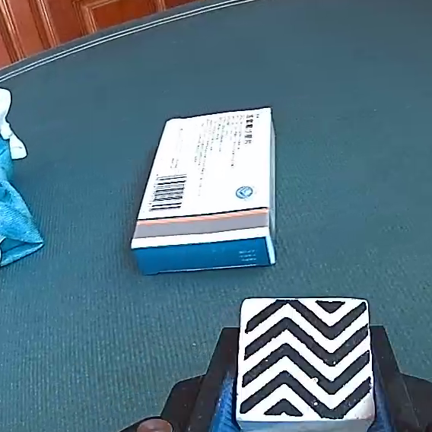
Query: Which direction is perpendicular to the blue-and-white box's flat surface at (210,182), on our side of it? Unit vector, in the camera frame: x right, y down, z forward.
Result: [-0.21, -0.69, -0.70]
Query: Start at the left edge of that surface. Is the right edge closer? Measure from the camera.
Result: yes
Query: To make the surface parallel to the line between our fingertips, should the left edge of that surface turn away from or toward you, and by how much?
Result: turn it toward me by 5 degrees
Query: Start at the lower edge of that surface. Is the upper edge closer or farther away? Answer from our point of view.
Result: farther away
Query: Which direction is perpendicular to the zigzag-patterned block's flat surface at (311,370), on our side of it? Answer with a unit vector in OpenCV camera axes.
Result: [-0.11, -0.63, -0.77]
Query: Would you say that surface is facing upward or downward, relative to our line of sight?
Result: up
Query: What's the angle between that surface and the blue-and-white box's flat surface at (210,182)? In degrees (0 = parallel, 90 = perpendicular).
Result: 8 degrees
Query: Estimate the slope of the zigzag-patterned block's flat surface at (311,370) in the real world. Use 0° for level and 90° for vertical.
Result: 8 degrees
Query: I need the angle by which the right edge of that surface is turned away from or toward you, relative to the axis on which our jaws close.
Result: away by 2 degrees
